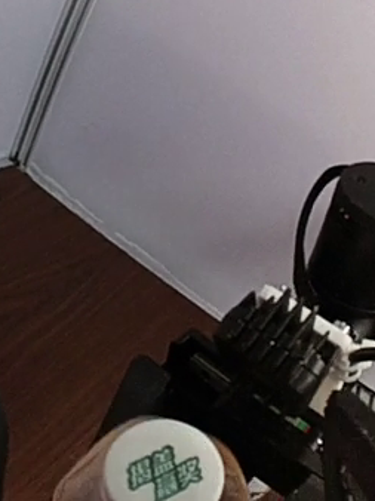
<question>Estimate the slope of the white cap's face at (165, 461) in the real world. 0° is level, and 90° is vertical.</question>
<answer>22 degrees</answer>
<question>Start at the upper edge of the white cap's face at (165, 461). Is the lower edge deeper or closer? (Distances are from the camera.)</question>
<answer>closer</answer>
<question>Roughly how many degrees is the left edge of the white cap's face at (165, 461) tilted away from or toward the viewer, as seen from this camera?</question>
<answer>6 degrees toward</answer>
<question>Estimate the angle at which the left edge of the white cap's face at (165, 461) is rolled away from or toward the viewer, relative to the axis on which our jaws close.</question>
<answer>5 degrees toward</answer>
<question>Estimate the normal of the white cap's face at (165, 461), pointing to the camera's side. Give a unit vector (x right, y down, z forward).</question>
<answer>x=0.12, y=-0.66, z=-0.74</answer>
